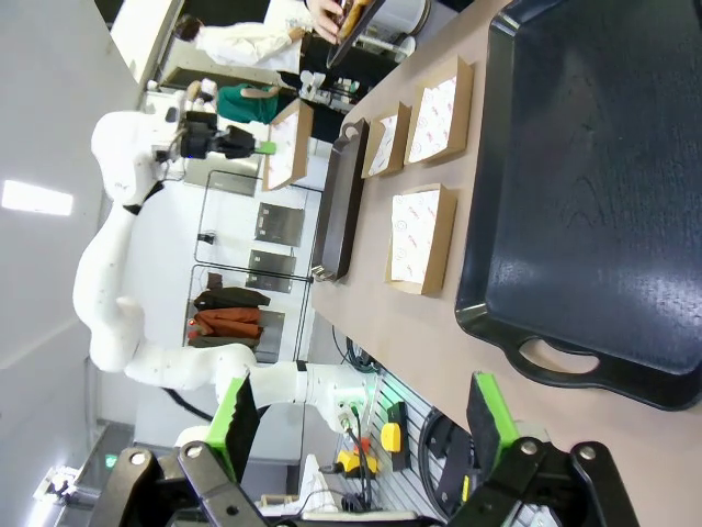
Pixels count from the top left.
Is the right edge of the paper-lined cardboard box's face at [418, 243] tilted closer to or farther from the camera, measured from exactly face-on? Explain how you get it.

Normal (right, down, forward): x=-0.94, y=-0.12, z=-0.32
Result: closer to the camera

